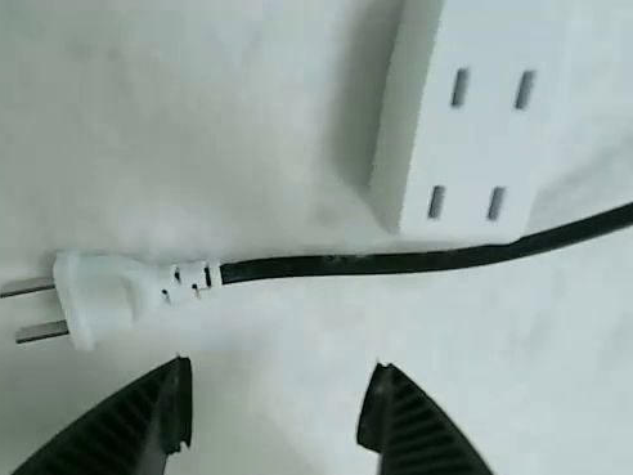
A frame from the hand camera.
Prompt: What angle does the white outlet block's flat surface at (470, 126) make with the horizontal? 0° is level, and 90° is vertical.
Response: 2 deg

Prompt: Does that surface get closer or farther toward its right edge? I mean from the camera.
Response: Farther

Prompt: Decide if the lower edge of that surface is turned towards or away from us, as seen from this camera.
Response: Away

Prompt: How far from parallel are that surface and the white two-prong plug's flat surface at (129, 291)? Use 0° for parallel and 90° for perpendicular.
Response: 2 deg

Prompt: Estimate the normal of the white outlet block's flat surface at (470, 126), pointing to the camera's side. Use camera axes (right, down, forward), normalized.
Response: [0.17, 0.33, -0.93]

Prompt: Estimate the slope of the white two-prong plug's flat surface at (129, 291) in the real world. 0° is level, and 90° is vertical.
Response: 0 deg

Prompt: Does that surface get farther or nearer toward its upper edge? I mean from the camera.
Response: Nearer

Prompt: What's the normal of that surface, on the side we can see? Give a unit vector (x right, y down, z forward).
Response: [0.13, 0.35, -0.93]

